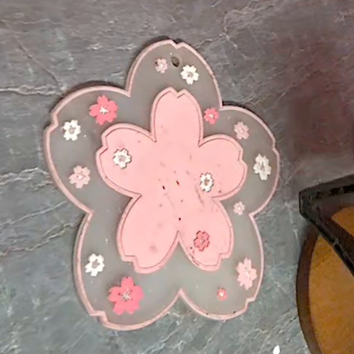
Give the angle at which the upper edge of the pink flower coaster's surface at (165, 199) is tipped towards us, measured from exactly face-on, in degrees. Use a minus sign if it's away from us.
-6

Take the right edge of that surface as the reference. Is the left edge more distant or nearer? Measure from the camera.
Nearer.

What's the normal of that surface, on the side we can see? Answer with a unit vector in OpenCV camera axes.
[0.52, -0.12, -0.85]

